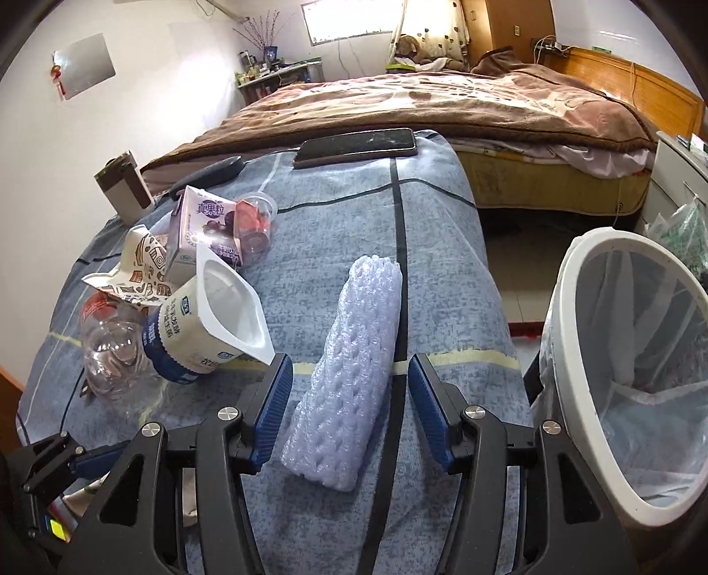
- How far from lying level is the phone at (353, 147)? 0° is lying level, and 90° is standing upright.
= 1°.
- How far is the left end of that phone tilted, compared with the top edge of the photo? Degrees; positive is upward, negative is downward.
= -8
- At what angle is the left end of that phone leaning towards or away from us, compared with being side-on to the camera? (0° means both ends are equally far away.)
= Away by 7°.
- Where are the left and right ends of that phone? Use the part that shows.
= (291, 158) and (416, 141)
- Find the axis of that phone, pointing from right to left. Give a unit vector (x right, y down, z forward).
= (-0.98, 0.07, 0.17)
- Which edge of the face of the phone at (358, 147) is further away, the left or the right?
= Left.
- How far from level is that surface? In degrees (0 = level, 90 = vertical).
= 5°.
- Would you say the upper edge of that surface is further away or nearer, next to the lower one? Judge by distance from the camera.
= Further away.
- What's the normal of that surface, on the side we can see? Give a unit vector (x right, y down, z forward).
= (-0.17, -0.58, -0.79)
